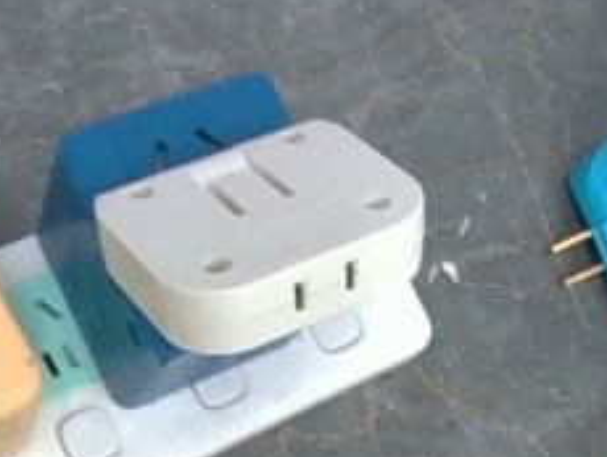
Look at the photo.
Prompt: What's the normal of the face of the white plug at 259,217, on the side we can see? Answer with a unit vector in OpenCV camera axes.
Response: (-0.06, -0.85, -0.53)

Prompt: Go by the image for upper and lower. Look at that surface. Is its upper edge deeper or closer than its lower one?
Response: deeper

